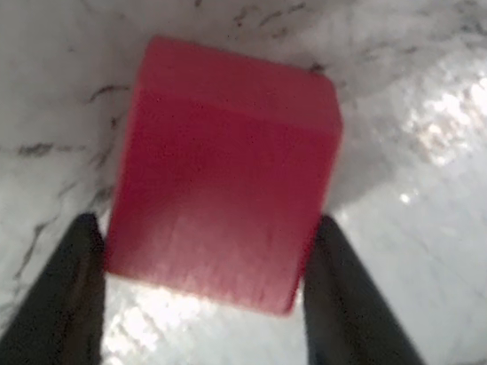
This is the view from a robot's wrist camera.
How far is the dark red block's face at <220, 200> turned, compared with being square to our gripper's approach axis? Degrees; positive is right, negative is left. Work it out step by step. Normal (right, down, forward): (0.02, 0.58, -0.81)
Fingers: (-0.05, -0.76, 0.64)
Result: -2
